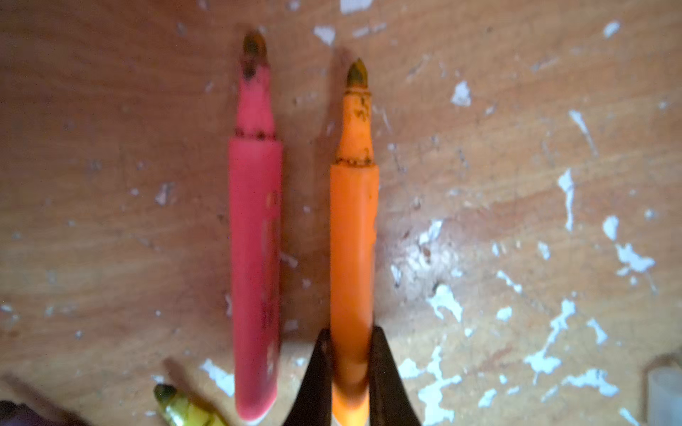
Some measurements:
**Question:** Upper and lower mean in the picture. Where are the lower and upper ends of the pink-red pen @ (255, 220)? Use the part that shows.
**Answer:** (258, 423) and (253, 31)

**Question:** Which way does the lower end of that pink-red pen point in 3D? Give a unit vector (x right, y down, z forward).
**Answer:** x=-0.08, y=0.96, z=0.29

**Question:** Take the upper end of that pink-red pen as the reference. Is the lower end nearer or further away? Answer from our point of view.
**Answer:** Further away.

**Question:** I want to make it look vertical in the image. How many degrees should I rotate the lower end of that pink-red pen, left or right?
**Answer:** Turn it 1 degree left.

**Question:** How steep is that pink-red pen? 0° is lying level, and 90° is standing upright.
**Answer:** 0 degrees.

